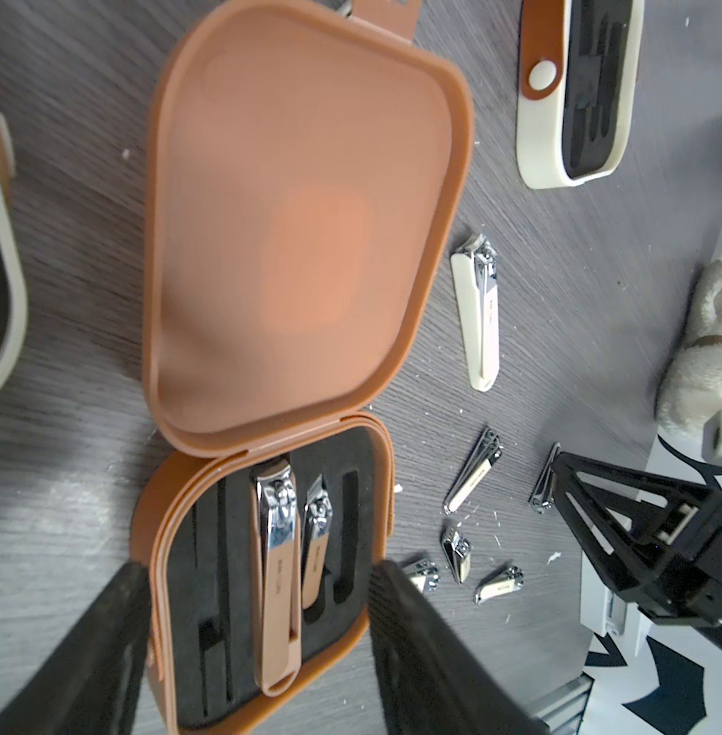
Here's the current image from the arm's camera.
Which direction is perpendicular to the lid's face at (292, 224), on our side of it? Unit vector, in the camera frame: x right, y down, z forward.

(0.73, 0.41, -0.55)

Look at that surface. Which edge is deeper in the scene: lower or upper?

Lower

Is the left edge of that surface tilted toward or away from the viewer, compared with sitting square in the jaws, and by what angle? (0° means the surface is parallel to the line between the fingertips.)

34° toward

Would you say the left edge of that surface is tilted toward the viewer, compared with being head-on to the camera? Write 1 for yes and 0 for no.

1

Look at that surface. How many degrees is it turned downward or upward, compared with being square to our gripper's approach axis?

2° down

